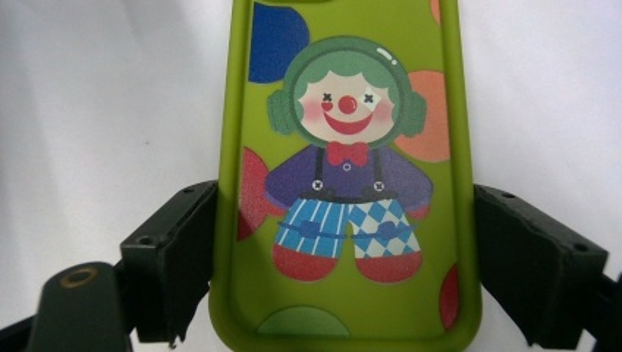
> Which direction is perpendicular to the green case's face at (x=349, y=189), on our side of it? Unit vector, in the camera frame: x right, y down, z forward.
[0.00, -0.23, -0.97]
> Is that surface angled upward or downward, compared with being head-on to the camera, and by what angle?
up by 11 deg
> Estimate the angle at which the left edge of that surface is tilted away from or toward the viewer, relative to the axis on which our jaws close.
0 deg
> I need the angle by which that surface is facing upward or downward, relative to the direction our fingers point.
up by 31 deg
